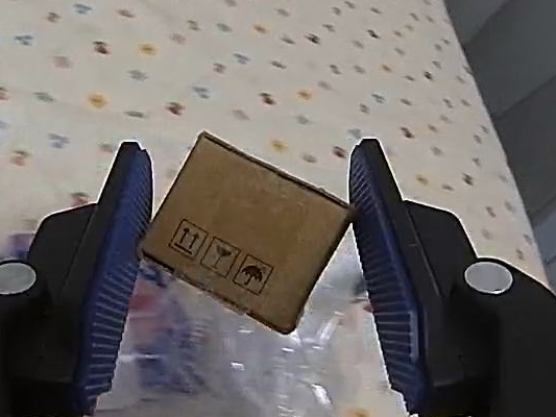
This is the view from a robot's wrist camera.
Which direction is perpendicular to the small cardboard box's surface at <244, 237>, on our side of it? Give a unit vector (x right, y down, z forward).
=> (0.11, 0.09, -0.99)
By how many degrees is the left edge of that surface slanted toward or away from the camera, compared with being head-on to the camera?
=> 3° toward
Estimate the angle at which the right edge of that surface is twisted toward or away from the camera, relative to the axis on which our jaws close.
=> 3° away
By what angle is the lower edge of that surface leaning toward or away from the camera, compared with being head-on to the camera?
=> 8° away
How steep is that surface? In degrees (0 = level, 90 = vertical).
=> 45°
